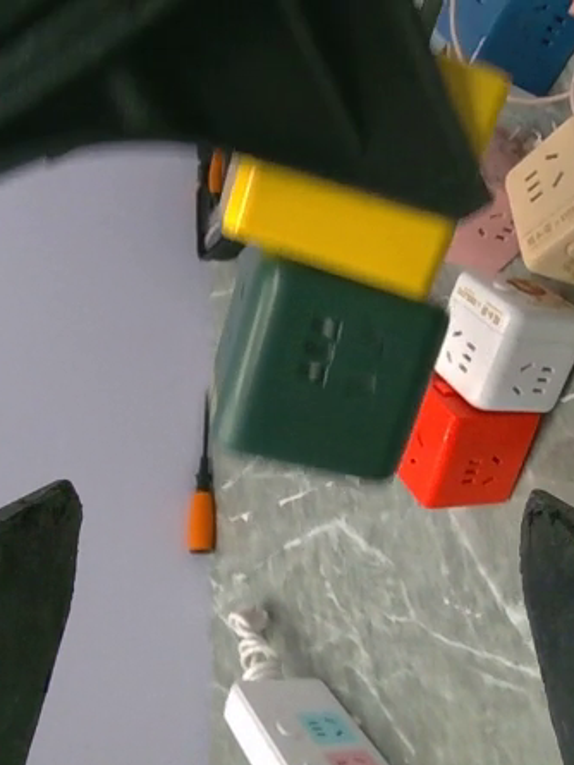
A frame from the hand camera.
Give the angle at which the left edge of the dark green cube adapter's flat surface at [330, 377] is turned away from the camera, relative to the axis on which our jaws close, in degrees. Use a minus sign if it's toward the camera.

-11

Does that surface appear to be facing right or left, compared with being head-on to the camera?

Right.

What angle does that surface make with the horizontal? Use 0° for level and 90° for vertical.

74°.

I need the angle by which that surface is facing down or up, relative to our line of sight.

Down by 17°.

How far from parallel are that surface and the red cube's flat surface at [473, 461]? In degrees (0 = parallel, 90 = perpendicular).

17°.

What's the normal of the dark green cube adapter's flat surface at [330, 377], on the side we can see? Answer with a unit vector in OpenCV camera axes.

x=0.14, y=0.29, z=-0.95

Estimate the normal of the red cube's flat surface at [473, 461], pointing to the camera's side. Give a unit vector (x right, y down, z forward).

x=0.35, y=0.45, z=-0.82

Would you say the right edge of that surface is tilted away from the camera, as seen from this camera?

Yes.

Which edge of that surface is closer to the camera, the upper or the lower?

The upper edge.

